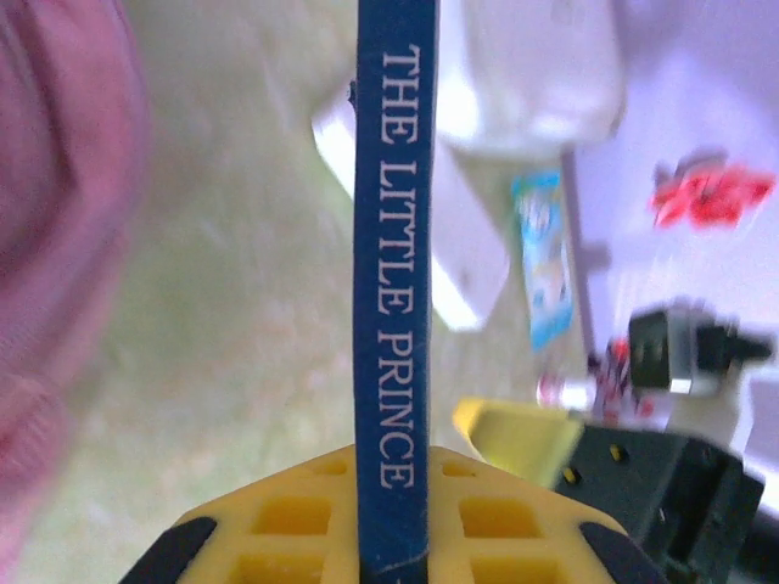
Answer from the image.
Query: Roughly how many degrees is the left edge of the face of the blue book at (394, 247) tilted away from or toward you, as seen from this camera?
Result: Toward by 2°.
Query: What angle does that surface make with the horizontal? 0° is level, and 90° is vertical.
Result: 44°.
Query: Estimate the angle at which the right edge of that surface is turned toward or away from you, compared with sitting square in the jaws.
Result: Away by 2°.
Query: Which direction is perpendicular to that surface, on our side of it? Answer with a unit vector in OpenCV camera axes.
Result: [0.01, 0.06, -1.00]
